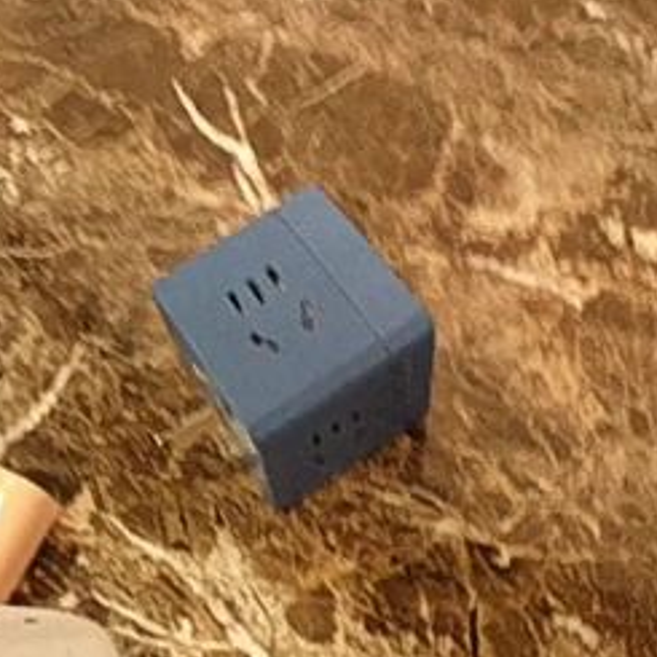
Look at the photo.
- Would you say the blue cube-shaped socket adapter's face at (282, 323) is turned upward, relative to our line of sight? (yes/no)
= Yes
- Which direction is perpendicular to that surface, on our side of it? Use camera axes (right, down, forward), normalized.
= x=-0.06, y=-0.49, z=-0.87
